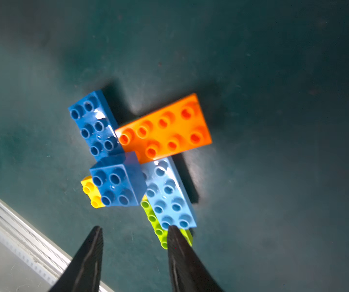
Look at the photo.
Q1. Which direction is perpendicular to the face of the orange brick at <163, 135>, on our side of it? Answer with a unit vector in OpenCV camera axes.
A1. [-0.13, 0.33, -0.93]

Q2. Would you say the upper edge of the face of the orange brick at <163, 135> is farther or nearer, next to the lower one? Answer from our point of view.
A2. Nearer

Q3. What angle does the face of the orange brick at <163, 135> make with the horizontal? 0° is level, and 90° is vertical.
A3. 3 deg

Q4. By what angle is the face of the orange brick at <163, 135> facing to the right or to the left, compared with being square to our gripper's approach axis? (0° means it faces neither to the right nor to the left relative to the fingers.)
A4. To the left by 22 deg

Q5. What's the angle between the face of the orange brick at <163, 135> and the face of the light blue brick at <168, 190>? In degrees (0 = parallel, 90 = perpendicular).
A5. 5 deg

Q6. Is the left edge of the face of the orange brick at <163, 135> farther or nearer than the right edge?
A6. Farther

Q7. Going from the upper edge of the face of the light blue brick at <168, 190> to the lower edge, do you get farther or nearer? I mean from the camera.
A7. Farther

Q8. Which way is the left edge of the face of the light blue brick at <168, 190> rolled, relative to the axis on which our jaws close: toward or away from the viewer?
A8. Away from the viewer

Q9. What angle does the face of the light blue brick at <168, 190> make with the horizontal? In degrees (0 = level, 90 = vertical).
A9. 3 deg

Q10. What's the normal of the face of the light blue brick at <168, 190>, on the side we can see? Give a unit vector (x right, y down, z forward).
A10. [-0.06, 0.39, -0.92]

